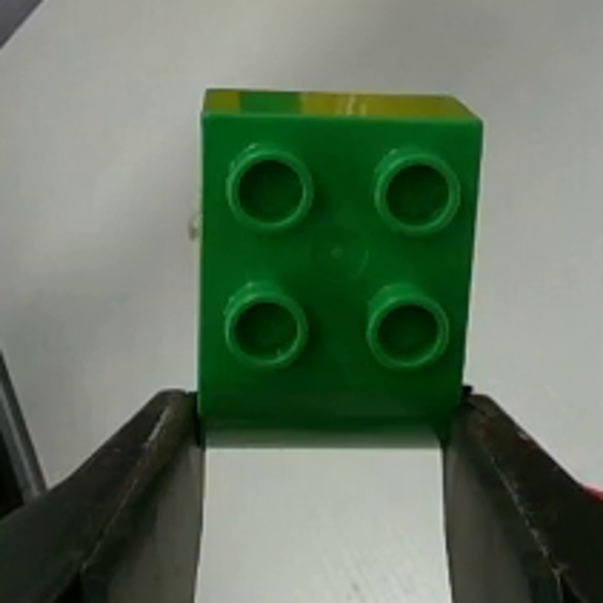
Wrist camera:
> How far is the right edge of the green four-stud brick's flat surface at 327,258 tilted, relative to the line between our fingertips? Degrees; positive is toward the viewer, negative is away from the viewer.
-2
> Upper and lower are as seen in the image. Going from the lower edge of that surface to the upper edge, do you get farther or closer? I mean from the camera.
closer
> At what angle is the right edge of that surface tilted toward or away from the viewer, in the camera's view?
2° away
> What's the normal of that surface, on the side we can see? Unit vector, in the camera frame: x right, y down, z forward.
[0.01, 0.27, -0.96]
